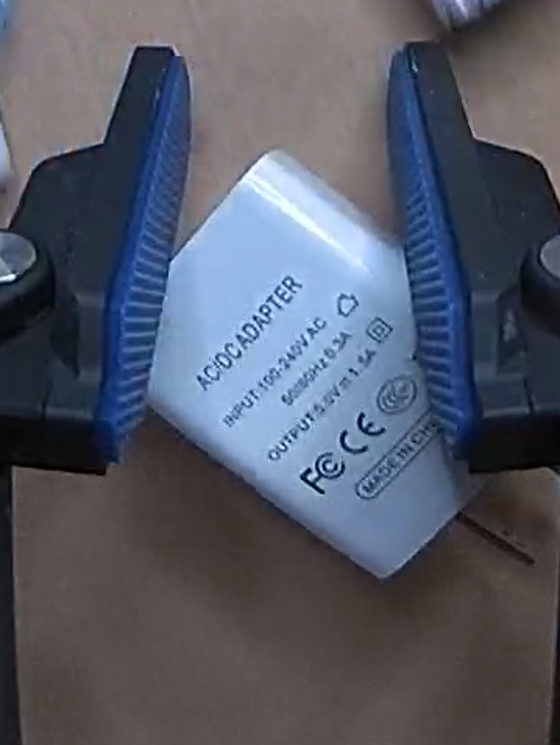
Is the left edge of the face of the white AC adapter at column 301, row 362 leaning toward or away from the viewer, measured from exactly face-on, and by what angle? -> Away by 9 degrees.
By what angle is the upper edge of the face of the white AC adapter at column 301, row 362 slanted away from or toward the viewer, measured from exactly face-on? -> Toward by 2 degrees.
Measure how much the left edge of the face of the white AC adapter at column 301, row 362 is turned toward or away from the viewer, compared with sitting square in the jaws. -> Away by 10 degrees.
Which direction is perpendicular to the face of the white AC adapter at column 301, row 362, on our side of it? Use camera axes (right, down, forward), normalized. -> [-0.19, 0.04, -0.98]
